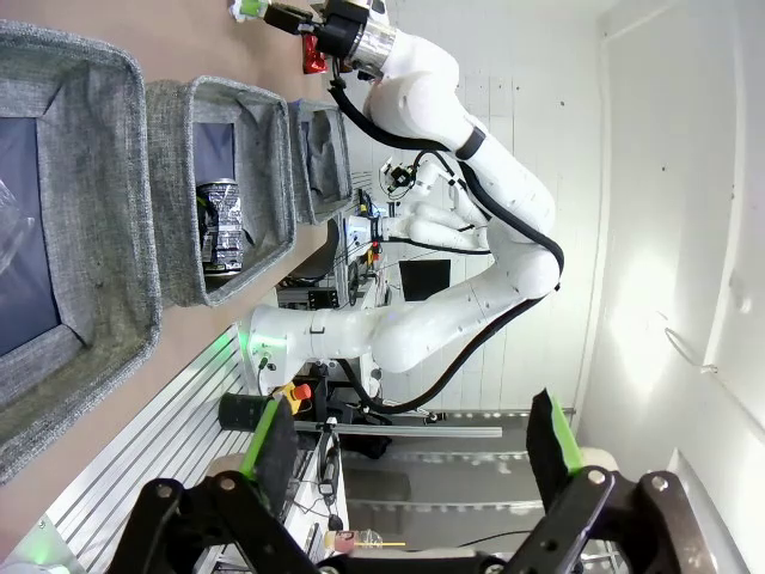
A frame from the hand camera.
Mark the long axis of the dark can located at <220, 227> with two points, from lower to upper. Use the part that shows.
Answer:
<227, 275> and <214, 180>
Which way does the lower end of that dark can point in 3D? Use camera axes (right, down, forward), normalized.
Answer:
[0.12, 0.98, 0.18]
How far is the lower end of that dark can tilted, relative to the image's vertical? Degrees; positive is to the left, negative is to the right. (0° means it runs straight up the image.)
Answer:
-8
